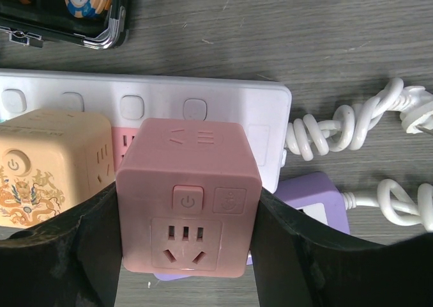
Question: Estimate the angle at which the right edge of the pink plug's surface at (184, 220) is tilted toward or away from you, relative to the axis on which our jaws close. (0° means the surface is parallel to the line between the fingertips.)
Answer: toward by 1 degree

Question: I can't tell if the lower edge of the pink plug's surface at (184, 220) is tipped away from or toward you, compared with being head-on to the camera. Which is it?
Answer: away

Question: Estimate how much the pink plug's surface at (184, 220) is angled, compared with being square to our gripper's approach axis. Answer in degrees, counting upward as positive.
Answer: 27

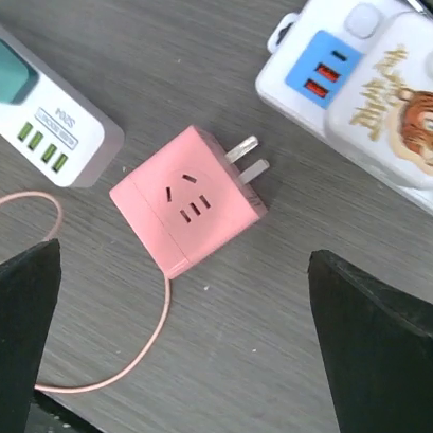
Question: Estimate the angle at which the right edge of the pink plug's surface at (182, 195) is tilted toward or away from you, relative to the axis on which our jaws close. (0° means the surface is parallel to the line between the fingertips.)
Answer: toward by 14 degrees

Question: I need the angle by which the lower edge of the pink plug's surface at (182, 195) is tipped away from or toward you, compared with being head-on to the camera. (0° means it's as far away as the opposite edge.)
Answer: away by 2 degrees

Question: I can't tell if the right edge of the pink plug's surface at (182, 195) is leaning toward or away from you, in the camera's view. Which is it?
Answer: toward

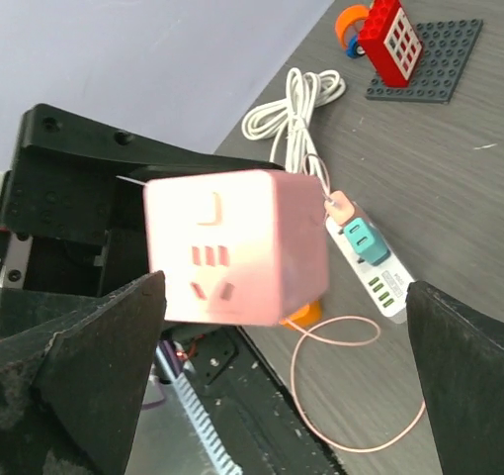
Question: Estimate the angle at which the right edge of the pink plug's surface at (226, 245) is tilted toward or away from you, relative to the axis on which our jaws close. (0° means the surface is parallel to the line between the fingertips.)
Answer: toward by 22 degrees

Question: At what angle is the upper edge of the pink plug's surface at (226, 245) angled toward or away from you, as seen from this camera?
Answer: toward by 7 degrees

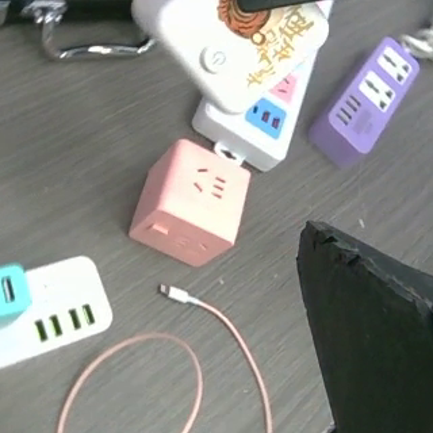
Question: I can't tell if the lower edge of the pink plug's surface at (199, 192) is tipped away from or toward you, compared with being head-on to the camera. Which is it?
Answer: toward

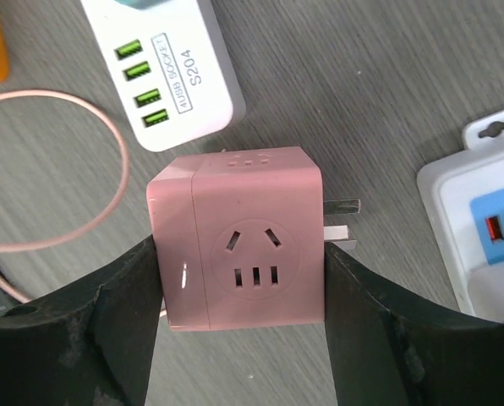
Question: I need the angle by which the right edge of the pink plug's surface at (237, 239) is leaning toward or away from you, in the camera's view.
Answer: toward by 3 degrees

